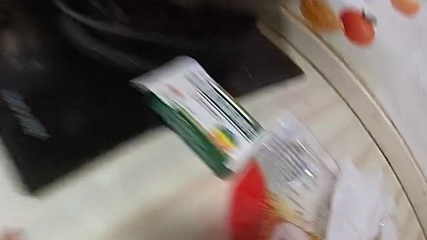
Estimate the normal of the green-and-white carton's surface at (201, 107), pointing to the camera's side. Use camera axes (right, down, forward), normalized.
(0.43, -0.54, -0.72)
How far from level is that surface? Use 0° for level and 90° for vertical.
7 deg
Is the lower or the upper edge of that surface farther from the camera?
upper
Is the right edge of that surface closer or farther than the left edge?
farther
